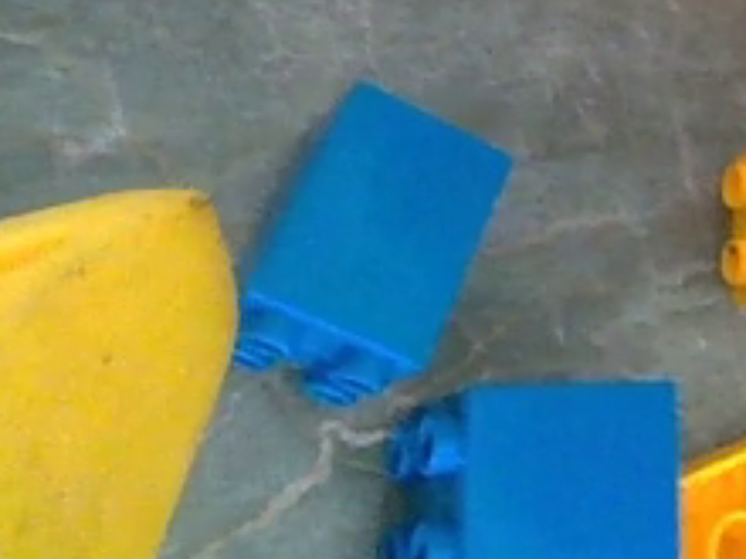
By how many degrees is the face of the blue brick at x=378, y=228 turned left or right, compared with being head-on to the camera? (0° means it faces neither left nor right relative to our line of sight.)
16 deg right.
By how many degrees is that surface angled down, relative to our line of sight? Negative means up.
-12
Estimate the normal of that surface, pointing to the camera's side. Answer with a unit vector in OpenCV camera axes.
(0.27, -0.17, -0.95)
